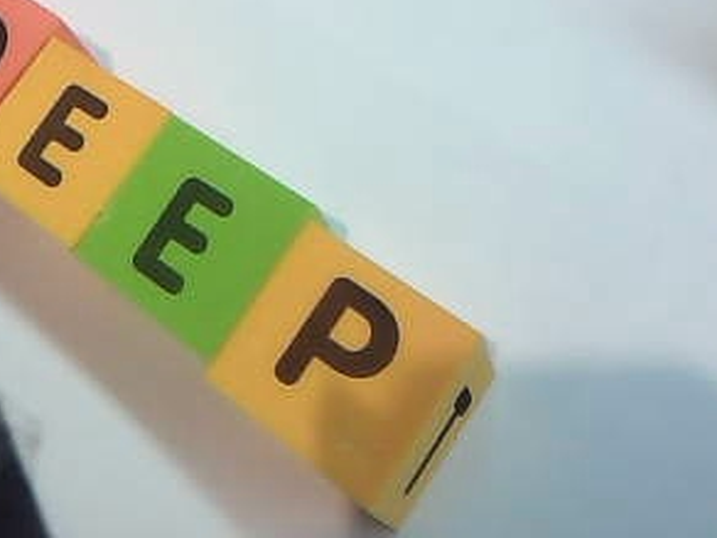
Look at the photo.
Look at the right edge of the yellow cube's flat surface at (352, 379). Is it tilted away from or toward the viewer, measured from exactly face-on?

toward

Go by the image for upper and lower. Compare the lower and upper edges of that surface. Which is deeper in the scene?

upper

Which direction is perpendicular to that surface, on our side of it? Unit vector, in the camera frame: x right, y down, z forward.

[-0.14, -0.27, -0.95]

